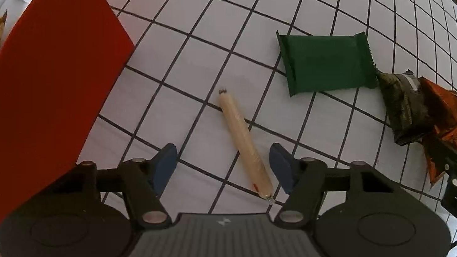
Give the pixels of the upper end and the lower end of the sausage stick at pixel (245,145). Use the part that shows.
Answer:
(220,89) and (269,200)
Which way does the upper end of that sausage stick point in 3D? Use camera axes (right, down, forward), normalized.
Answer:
(-0.39, -0.91, 0.11)
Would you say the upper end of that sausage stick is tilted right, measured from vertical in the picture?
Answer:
No.
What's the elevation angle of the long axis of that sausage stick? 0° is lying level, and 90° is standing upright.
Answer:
0°.
